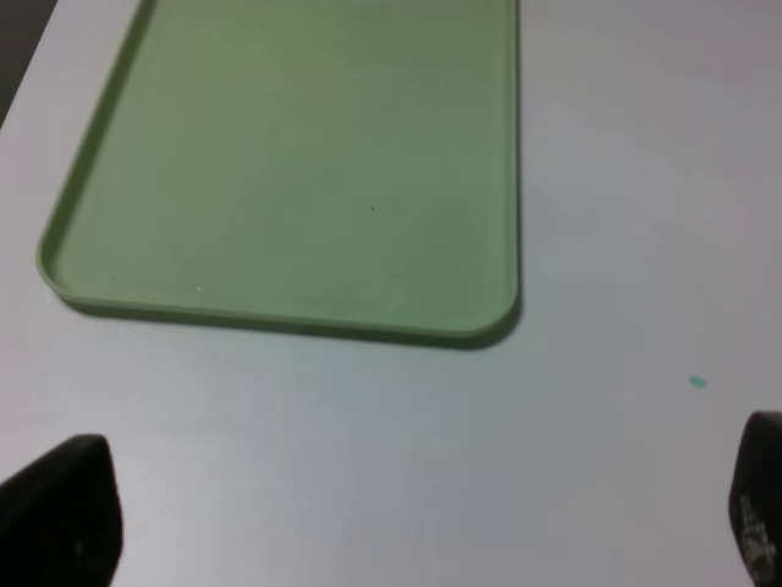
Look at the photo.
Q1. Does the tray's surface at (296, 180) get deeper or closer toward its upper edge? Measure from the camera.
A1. Deeper

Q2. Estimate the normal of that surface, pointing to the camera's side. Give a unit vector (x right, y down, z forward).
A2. x=0.04, y=-0.54, z=-0.84

